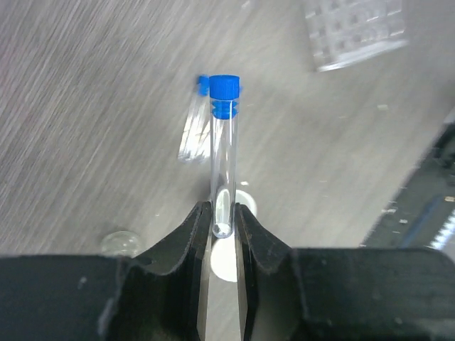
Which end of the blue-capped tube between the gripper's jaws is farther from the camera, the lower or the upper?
Lower
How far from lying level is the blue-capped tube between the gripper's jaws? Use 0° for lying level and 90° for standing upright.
15°
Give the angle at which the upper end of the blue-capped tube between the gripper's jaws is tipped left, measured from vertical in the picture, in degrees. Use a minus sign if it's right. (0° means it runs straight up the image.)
0
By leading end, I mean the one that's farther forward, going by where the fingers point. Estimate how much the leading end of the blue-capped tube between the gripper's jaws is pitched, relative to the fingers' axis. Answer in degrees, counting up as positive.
69
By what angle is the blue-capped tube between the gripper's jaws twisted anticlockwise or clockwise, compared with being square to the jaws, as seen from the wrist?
Clockwise by 1°
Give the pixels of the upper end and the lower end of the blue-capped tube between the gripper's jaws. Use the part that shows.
(223, 75) and (222, 237)
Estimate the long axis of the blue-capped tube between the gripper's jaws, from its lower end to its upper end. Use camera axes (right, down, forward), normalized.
[0.01, -0.87, -0.48]
